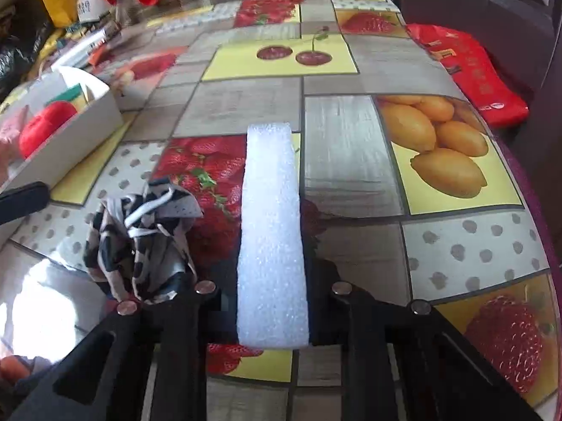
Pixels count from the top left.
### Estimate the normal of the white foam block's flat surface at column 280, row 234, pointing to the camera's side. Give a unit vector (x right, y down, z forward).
x=-0.15, y=-0.46, z=-0.88

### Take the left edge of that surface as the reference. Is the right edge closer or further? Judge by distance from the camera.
closer

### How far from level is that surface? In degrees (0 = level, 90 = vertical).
5°

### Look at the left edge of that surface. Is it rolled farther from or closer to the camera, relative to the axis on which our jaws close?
farther from the camera

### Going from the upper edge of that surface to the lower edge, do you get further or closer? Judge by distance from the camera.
closer

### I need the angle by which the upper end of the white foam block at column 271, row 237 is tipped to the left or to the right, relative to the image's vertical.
to the left by 1°

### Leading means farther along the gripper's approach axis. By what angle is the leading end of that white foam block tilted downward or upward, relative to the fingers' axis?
upward by 39°

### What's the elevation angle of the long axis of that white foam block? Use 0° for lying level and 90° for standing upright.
4°

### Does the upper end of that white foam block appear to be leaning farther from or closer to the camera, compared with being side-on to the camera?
farther from the camera

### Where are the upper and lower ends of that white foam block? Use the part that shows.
column 270, row 123 and column 273, row 349

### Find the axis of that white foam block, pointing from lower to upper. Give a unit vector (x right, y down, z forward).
x=-0.03, y=-0.89, z=0.46

